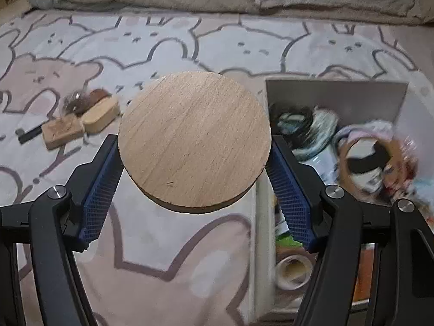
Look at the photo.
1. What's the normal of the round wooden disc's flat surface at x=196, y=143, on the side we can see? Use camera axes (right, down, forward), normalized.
(0.06, -0.32, -0.95)
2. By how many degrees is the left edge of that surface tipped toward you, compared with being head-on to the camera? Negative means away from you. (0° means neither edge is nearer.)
0
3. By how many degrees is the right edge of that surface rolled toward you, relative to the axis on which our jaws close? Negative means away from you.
1
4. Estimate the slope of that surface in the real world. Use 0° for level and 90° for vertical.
19°.
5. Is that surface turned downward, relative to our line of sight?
No.
